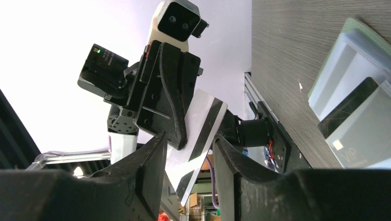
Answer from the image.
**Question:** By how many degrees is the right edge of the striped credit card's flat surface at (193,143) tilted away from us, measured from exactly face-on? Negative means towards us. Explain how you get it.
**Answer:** Normal (right, down, forward): (-0.82, -0.25, -0.51)
Result: -57

